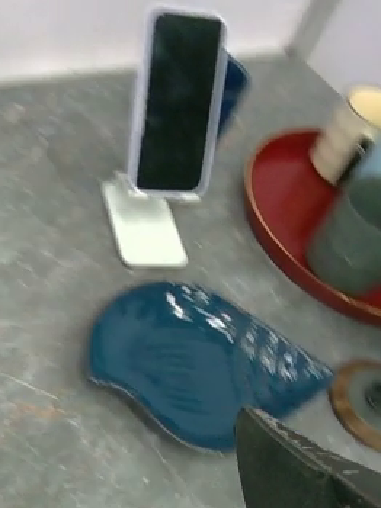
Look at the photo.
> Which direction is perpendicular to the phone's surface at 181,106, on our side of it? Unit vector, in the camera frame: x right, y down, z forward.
[0.44, 0.26, -0.86]
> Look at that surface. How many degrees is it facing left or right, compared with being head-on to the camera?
right by 25 degrees
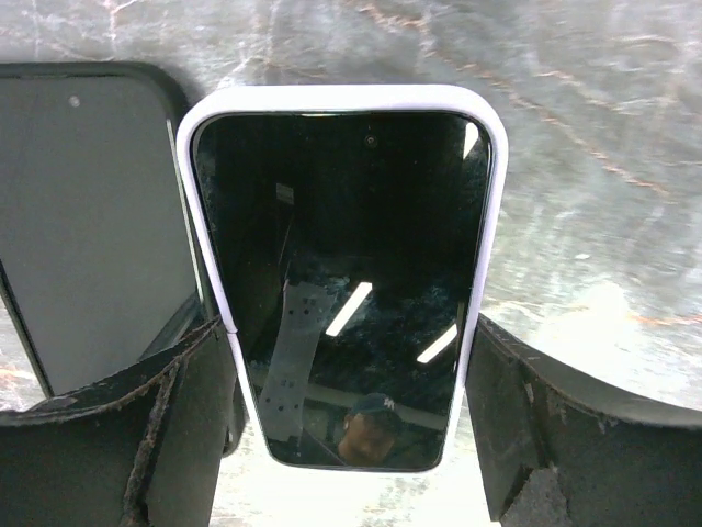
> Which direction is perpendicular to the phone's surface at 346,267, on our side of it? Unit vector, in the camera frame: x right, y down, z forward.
[-0.08, 0.53, -0.85]
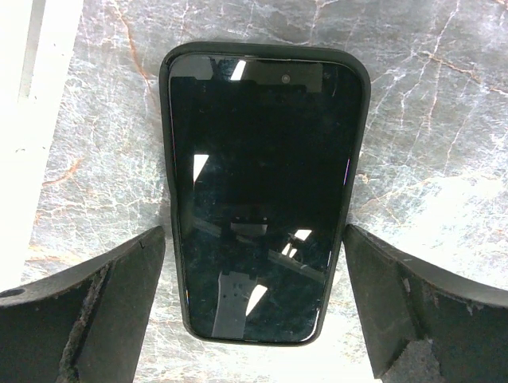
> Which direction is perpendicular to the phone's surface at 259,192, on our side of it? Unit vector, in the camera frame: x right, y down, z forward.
[-0.02, 0.43, -0.90]
